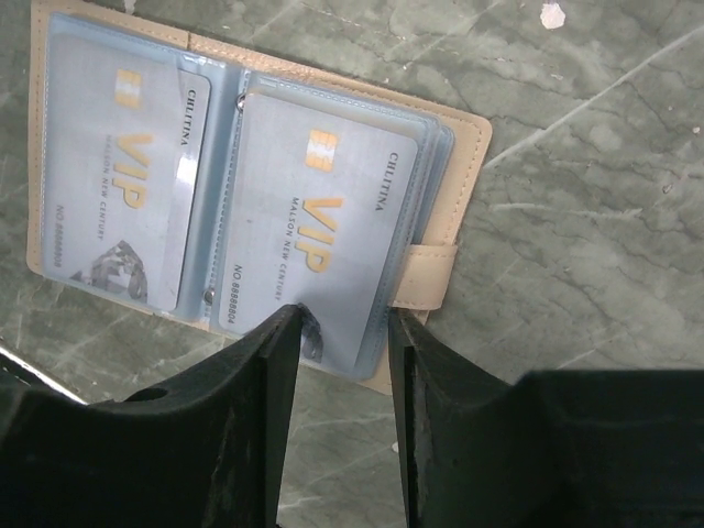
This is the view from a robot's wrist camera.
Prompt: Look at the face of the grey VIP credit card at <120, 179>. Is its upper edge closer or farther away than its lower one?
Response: closer

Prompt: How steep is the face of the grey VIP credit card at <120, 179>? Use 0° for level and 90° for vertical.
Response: 1°

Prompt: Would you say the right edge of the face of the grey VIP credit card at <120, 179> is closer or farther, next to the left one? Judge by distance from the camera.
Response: closer

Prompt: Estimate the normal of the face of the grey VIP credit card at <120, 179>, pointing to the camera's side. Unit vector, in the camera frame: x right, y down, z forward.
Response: [-0.17, 0.29, -0.94]

